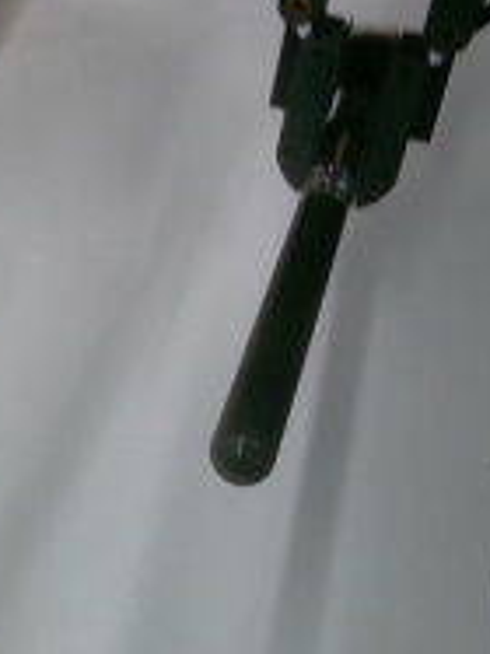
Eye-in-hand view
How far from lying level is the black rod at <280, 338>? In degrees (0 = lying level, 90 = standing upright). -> 12 deg
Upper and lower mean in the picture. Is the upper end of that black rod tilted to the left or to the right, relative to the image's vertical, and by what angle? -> 18 deg right
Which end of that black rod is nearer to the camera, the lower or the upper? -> lower
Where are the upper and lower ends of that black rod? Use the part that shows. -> <325, 197> and <234, 483>
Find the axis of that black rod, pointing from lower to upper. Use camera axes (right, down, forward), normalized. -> [0.26, -0.70, 0.67]
